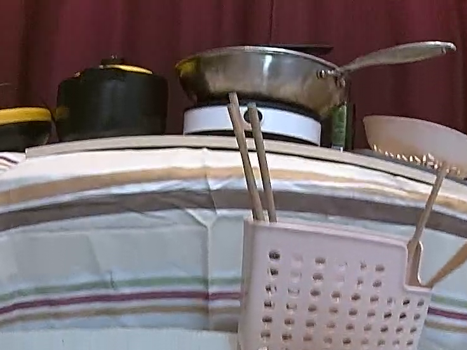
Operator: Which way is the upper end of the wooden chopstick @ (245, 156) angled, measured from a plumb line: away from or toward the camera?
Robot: Toward the camera
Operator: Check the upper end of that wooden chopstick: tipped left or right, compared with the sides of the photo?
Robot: Left
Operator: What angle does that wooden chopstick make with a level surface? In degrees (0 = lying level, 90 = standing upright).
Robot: 69 deg
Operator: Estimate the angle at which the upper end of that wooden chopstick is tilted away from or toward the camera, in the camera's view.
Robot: 12 deg toward the camera
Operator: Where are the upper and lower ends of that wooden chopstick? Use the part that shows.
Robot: (229, 92) and (259, 221)
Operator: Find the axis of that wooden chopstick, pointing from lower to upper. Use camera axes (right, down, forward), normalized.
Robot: [-0.20, -0.95, -0.25]
